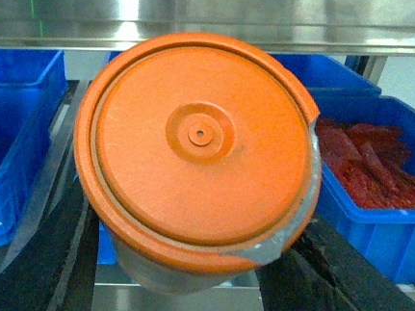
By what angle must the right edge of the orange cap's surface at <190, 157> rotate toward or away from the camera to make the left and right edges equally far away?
Turn it 8 degrees toward the camera.
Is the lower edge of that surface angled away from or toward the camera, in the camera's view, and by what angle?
6 degrees toward the camera.
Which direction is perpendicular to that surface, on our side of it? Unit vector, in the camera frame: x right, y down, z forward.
(0.19, -0.12, -0.98)
